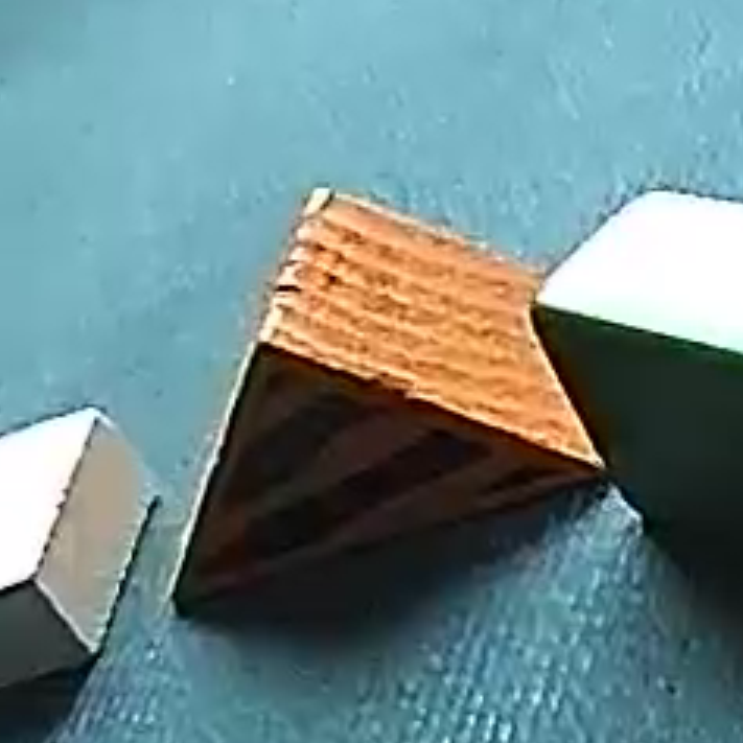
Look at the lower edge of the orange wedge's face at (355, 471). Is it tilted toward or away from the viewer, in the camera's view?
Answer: away
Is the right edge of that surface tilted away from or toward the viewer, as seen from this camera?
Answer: toward
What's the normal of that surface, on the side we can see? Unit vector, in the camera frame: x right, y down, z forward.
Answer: x=-0.19, y=0.58, z=-0.79
